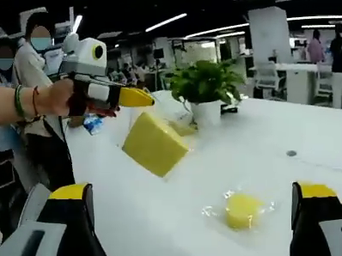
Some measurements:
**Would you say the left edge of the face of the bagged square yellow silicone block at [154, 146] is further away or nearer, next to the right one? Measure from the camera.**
Further away.

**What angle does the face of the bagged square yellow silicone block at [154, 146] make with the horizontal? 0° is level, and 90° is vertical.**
71 deg.

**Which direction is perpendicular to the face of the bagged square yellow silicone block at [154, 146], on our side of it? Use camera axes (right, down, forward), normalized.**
[-0.24, 0.05, -0.97]

